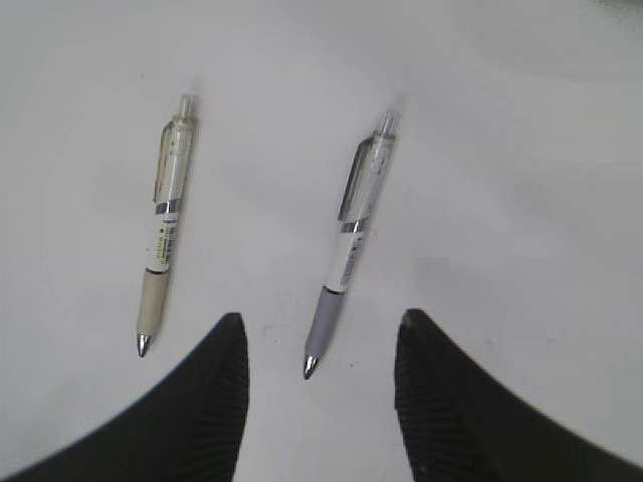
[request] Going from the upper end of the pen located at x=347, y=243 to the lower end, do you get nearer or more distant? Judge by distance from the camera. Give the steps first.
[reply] Ends: lower x=308, y=380; upper x=386, y=108
Axis, upper to lower (right, down, forward): (-0.25, 0.93, 0.27)
Result: more distant
